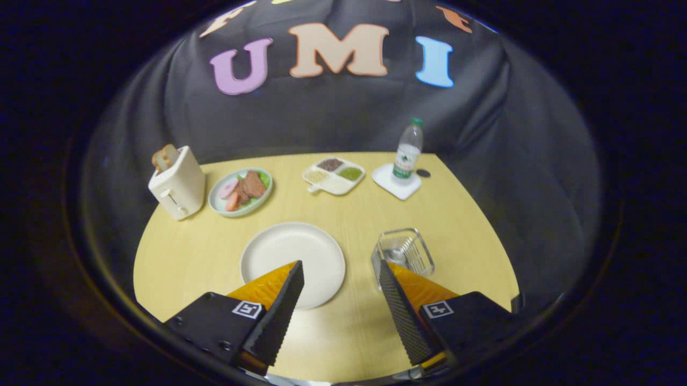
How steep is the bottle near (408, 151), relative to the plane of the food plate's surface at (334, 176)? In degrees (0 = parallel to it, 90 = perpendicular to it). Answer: 76°
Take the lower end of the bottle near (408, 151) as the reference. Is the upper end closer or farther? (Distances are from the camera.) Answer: closer
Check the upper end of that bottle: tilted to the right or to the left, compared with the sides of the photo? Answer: to the right
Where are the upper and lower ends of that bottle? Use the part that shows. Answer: (416, 118) and (398, 184)
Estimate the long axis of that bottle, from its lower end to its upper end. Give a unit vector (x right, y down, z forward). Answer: (0.10, -0.84, -0.53)
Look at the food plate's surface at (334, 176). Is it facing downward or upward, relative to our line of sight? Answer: upward
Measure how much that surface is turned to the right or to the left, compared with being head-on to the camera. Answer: to the right by 1°
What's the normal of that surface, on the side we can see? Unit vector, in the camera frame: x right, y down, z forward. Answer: (0.05, -0.70, -0.72)
